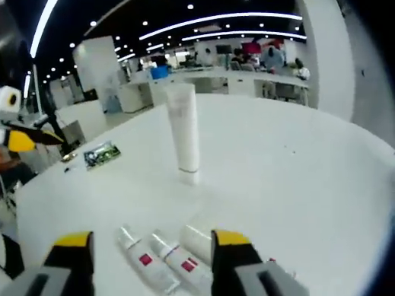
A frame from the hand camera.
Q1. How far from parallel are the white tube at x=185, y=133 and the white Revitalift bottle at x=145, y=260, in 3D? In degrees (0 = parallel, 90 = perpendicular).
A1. 90°.

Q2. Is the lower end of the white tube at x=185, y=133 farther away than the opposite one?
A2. Yep.

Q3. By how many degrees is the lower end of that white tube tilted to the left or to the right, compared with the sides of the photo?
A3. 7° to the right.

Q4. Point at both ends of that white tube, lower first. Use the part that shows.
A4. x=190, y=184 and x=178, y=83

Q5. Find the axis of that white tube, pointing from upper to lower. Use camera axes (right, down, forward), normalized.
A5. [0.06, 0.88, 0.47]

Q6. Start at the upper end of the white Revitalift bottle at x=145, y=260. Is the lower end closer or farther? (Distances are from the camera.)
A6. Closer.

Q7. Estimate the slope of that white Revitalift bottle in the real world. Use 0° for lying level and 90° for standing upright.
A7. 0°.

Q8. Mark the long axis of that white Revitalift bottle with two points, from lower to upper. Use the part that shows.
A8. x=174, y=290 and x=118, y=228

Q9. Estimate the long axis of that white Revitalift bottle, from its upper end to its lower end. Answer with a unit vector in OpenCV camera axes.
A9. [0.78, 0.25, -0.57]

